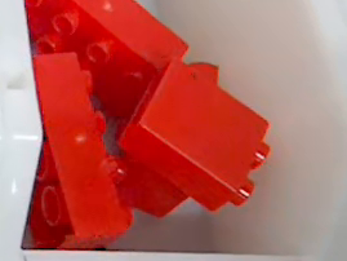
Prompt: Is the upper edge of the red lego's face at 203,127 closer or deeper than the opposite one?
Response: deeper

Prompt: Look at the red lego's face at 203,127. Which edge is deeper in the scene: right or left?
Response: the right edge

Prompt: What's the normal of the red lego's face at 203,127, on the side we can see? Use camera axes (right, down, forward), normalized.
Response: [0.47, -0.42, -0.78]

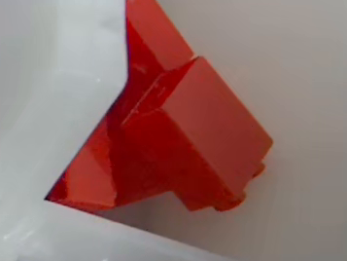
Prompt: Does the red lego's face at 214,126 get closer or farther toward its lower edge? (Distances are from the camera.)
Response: closer

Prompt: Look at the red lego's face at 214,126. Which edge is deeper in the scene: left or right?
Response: the right edge

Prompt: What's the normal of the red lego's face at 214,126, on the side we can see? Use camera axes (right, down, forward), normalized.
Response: [0.75, -0.31, -0.58]

